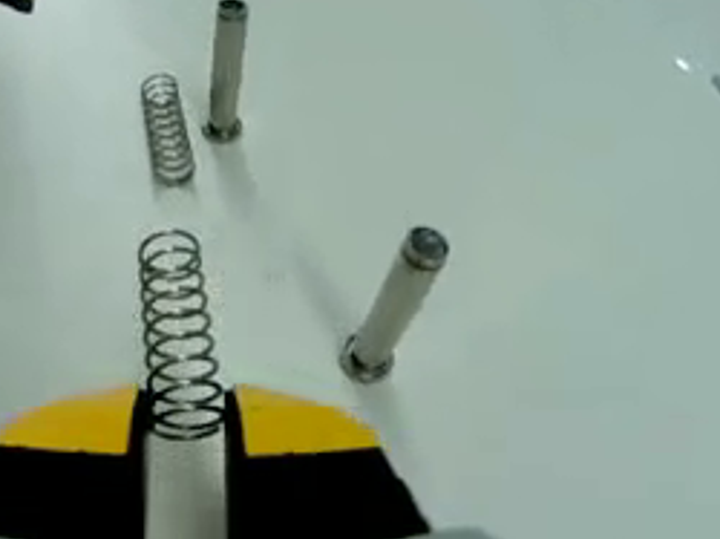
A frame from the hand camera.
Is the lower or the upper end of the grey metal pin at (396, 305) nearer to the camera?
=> Upper
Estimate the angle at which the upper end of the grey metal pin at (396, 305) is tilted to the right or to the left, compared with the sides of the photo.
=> 29 degrees right
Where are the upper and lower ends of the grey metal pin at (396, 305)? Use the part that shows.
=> (436, 230) and (353, 378)
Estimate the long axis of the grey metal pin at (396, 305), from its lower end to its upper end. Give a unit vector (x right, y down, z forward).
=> x=0.25, y=-0.59, z=-0.77
